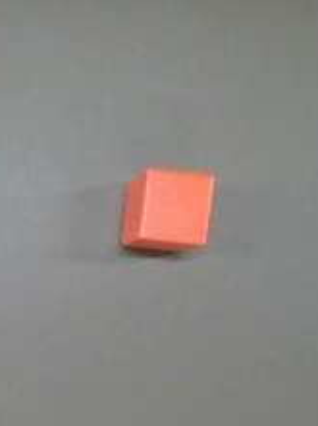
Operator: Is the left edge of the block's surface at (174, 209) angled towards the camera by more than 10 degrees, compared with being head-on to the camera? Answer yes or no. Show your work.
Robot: Normal (right, down, forward): [0.30, -0.07, -0.95]
Result: Yes
